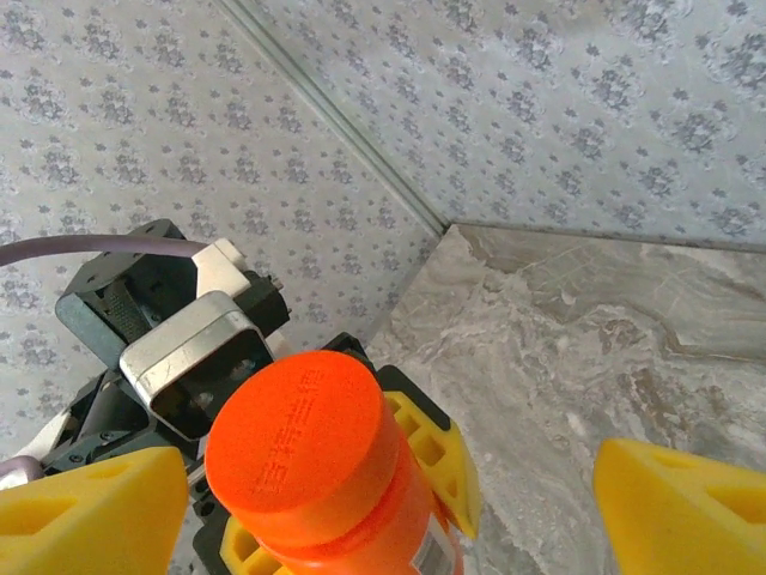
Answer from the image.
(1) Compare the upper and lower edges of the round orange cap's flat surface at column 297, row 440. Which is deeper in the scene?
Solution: The upper edge.
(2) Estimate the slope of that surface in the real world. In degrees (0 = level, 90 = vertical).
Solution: 28 deg.
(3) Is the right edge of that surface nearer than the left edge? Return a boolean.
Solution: True
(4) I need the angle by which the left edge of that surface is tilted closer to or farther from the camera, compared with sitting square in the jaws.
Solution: 11 deg farther from the camera.
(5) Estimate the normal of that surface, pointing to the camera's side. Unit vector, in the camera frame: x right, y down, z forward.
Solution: [-0.21, -0.75, -0.63]
